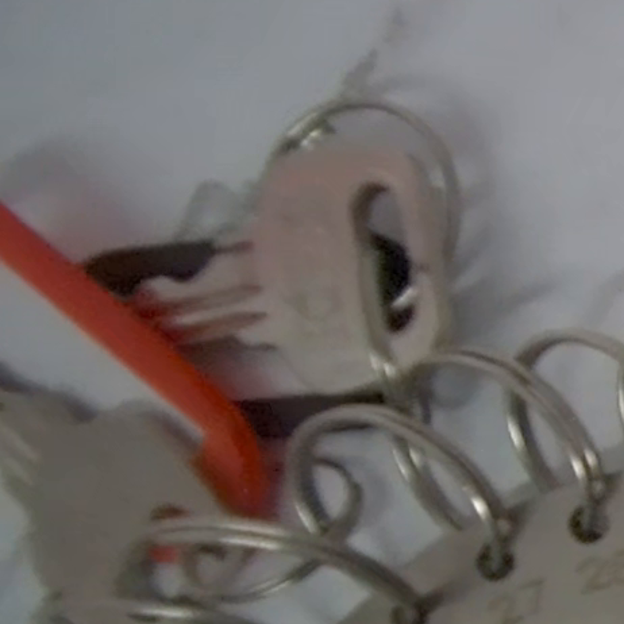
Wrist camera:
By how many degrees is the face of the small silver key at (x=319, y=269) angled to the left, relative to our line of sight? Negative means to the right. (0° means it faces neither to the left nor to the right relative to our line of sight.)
53
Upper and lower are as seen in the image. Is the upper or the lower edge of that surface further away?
Upper
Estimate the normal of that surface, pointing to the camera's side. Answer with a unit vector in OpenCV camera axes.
x=-0.79, y=-0.17, z=-0.58
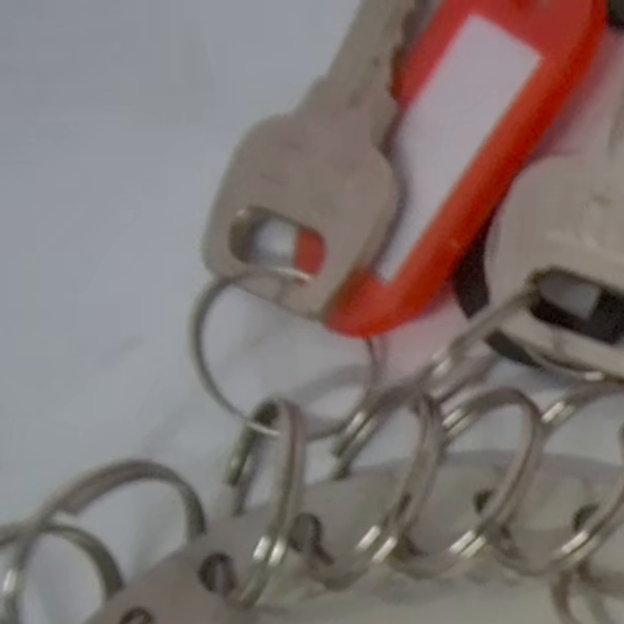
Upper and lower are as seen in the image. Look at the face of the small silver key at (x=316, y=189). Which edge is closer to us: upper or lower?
Lower
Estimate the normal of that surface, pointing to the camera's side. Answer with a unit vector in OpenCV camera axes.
x=-0.56, y=-0.41, z=-0.72
